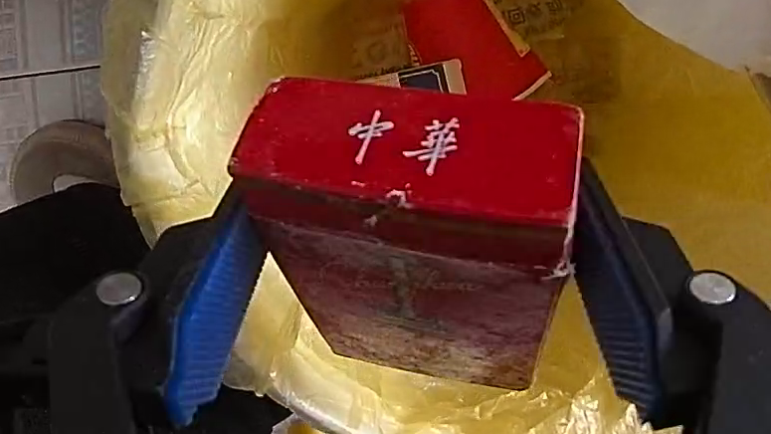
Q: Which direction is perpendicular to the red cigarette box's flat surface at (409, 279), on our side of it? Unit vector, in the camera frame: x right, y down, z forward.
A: (-0.27, 0.83, -0.49)
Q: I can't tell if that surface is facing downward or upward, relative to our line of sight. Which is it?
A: Down
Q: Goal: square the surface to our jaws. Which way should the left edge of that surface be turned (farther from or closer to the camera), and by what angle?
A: Turn it 14° closer to the camera
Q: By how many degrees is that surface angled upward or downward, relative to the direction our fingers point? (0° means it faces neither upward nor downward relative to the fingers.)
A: 25° down
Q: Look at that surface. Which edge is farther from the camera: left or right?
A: Left
